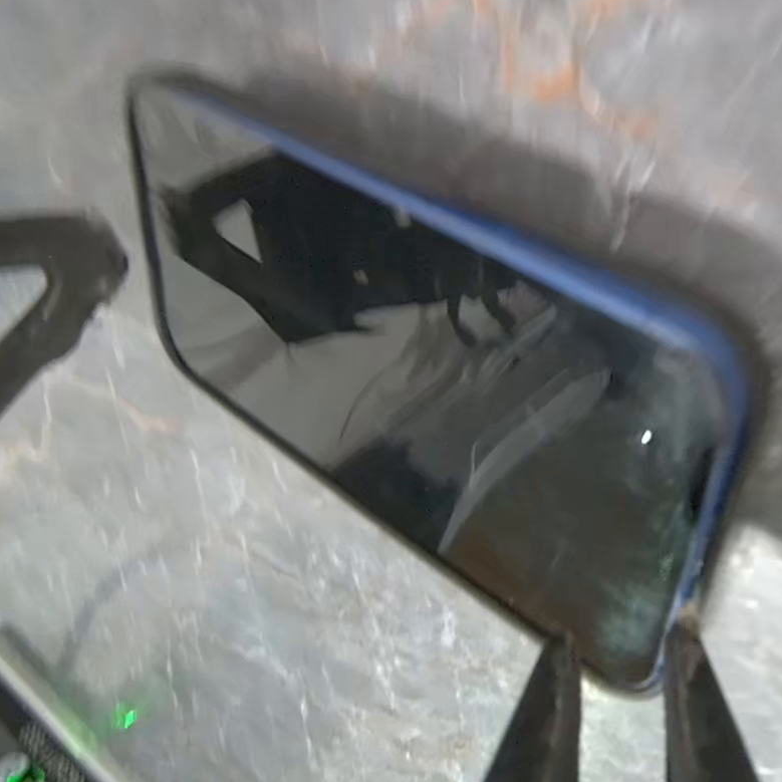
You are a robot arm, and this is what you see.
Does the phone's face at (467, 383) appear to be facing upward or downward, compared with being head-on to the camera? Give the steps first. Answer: Normal (right, down, forward): [-0.73, 0.34, -0.59]
Result: Downward
